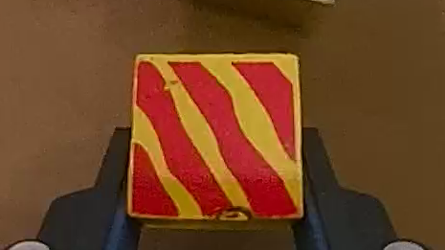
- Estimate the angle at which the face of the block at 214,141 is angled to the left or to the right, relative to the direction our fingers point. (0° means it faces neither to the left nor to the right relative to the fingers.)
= Left by 4°.
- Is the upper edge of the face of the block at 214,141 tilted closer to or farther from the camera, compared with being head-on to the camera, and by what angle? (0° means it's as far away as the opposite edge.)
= Farther by 14°.
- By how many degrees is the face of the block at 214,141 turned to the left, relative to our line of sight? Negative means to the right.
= 2
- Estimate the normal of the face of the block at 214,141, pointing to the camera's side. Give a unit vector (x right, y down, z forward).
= (-0.02, -0.27, -0.96)
